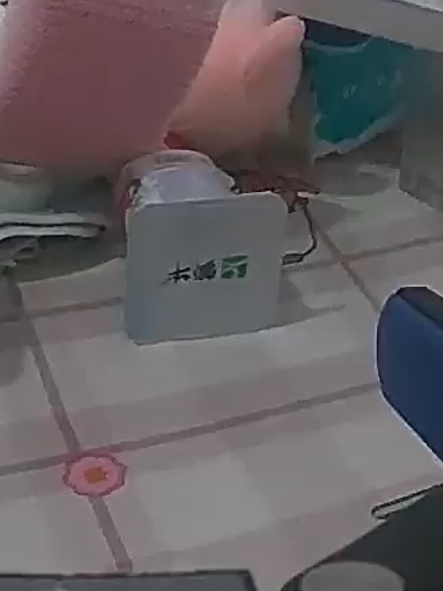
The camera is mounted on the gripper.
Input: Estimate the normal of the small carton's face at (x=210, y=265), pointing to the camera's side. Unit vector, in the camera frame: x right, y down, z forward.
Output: [0.27, 0.47, -0.84]
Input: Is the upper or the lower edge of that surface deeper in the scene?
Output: lower
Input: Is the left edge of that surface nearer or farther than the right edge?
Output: nearer
